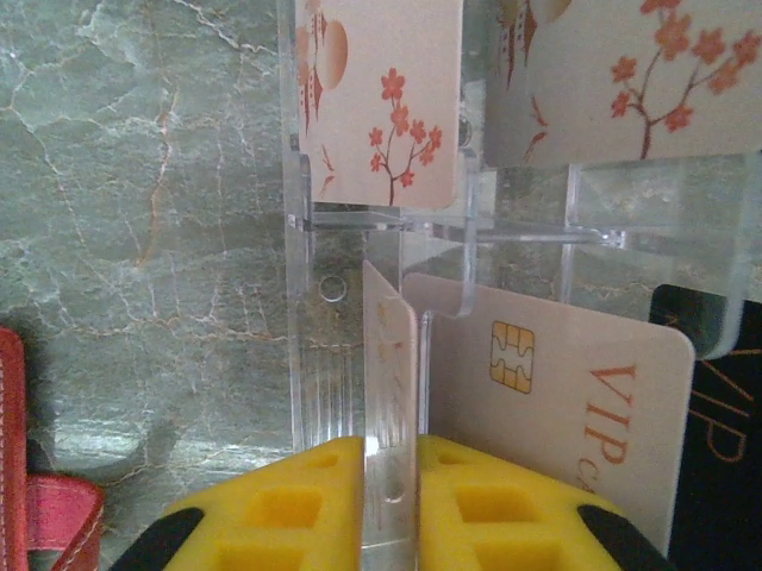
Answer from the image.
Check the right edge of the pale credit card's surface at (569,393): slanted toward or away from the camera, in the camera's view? toward
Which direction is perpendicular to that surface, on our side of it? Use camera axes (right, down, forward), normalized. (-0.82, 0.05, -0.57)
